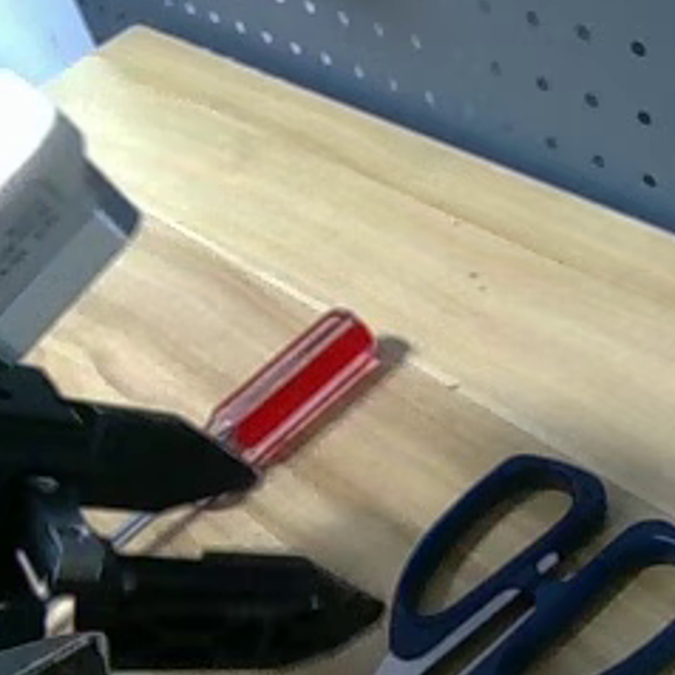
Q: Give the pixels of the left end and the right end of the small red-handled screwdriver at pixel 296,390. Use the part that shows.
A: 225,451 and 369,329
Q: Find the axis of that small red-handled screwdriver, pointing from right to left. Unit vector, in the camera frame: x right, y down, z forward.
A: (-0.73, 0.61, -0.31)
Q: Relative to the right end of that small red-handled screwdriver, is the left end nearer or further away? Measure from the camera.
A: nearer
